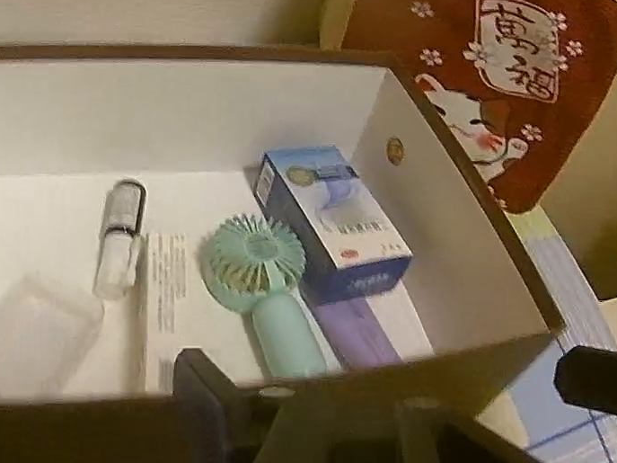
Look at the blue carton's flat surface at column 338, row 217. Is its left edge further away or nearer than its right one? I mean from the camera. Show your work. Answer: Normal (right, down, forward): [0.29, -0.71, -0.64]
Result: Nearer
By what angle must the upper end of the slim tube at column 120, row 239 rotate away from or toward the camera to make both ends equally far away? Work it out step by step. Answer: Ends: upper column 130, row 178; lower column 109, row 301
Axis, lower to upper (right, down, forward): [-0.01, -0.85, 0.52]
Result: Turn it toward the camera by 30 deg
